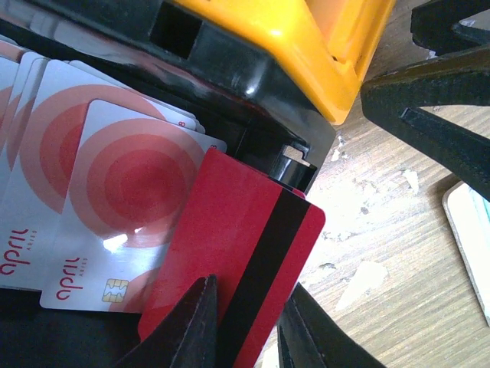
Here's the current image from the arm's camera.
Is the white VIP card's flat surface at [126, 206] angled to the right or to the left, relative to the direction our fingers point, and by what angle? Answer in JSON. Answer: {"direction": "right", "degrees": 21}
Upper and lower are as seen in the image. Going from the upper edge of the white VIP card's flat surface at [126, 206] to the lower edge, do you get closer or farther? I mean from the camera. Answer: Farther.
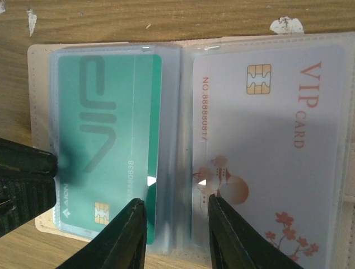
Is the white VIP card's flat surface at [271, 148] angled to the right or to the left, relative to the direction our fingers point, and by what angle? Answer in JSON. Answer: {"direction": "left", "degrees": 19}
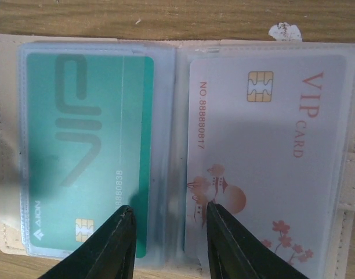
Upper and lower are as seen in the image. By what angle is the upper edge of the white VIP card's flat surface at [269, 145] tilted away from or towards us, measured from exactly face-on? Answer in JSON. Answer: {"direction": "towards", "degrees": 7}
